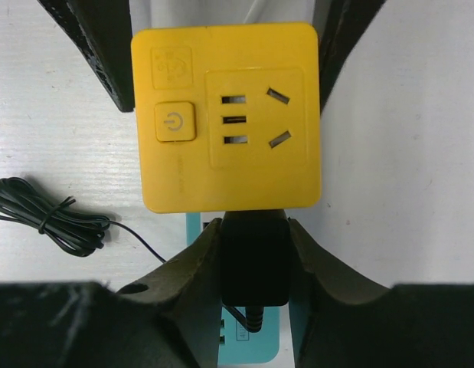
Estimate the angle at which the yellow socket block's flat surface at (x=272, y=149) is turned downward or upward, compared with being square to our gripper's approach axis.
44° up.
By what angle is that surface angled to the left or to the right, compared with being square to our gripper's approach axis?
3° right.
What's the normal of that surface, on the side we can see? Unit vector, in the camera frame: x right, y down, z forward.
(-0.04, 0.11, -0.99)
